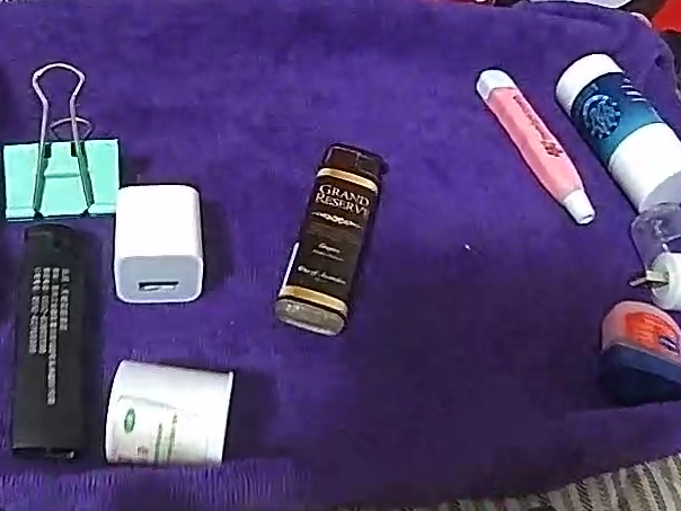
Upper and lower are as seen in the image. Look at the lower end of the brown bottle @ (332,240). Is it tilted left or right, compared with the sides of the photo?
Left.

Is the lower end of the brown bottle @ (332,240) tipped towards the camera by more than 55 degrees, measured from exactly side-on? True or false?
False.

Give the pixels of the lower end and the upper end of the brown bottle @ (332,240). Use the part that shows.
(305,331) and (358,148)

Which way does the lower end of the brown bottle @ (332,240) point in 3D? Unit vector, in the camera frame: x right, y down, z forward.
(-0.21, 0.76, -0.62)

